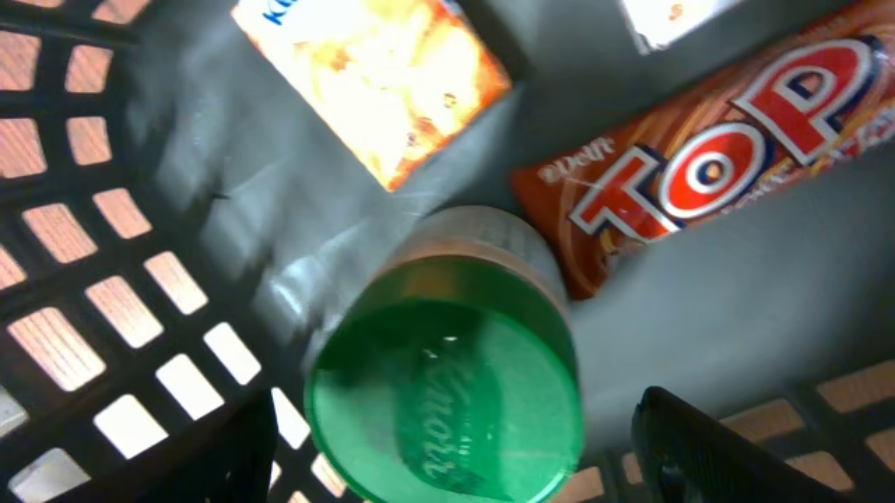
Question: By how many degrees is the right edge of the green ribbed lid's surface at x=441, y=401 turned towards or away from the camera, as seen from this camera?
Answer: 11° towards

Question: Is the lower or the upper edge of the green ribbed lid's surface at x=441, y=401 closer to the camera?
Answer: Upper

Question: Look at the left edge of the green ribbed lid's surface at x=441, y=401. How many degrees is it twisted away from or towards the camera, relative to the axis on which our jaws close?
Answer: 8° away

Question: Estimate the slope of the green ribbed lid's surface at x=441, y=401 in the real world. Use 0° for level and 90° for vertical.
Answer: 2°

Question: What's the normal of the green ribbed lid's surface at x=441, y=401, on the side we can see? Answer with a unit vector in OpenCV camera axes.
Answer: (-0.14, 0.28, -0.95)

